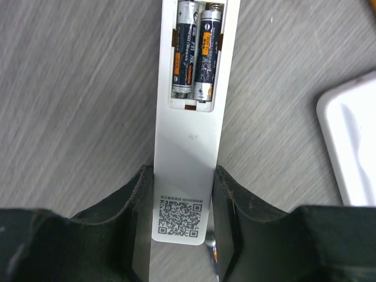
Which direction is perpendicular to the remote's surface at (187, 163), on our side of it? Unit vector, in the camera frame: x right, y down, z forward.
[-0.01, 0.29, -0.96]
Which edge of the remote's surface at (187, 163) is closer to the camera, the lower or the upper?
upper
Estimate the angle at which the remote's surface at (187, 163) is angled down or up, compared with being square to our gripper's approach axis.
33° up
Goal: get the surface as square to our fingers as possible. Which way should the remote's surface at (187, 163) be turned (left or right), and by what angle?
turn it 1° right
